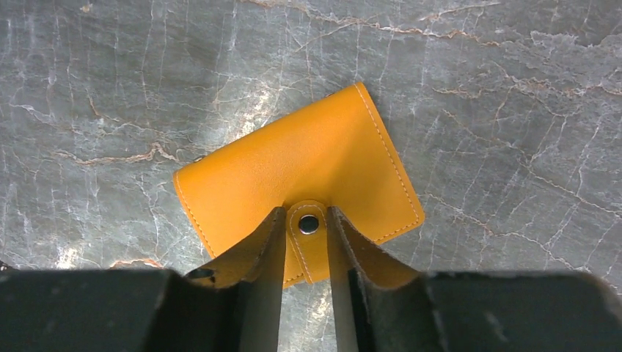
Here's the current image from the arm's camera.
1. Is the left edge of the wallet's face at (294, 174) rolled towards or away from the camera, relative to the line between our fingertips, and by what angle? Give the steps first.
Normal (right, down, forward): (-0.05, 0.12, -0.99)
Line between the fingertips: (1.00, 0.00, 0.00)
Result: away from the camera by 3 degrees
